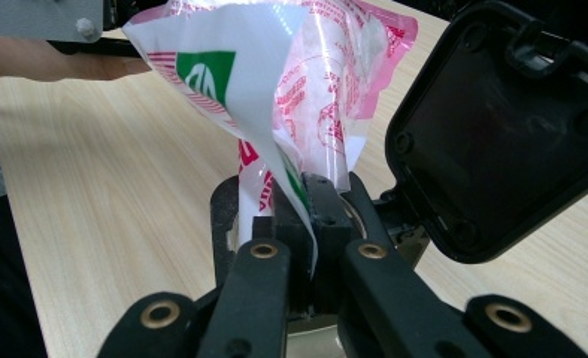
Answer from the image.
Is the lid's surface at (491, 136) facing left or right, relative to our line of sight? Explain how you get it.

Normal (right, down, forward): x=-0.94, y=-0.02, z=-0.33
Result: left

